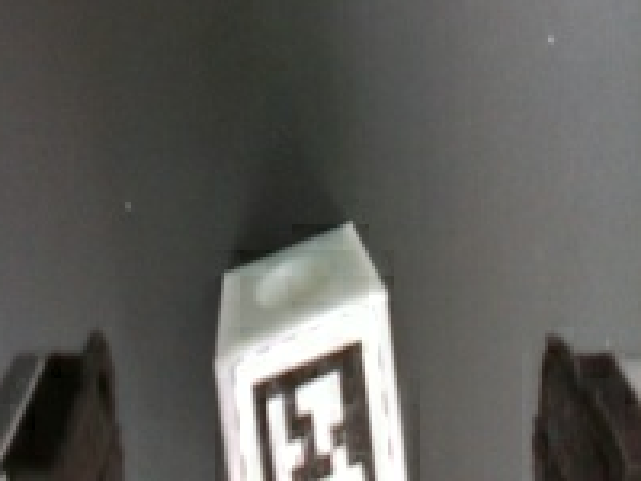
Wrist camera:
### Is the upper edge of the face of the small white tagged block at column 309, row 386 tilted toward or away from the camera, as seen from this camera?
Toward.

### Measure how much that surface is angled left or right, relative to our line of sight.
Right by 7 degrees.

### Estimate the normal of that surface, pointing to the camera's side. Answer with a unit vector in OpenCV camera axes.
(0.14, 0.21, -0.97)

